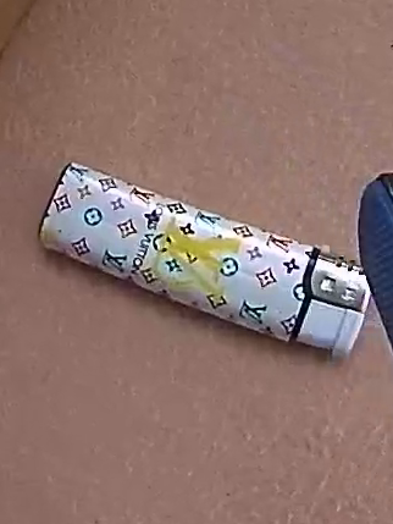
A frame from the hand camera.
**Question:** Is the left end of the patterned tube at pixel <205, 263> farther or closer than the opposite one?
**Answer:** Farther

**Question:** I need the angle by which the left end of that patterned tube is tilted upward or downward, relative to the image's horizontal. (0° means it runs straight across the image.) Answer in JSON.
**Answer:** {"direction": "up", "degrees": 21}

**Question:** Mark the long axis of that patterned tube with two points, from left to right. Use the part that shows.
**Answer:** <49, 200> and <364, 318>

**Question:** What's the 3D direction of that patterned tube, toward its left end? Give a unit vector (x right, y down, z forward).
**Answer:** (-0.92, -0.36, 0.16)

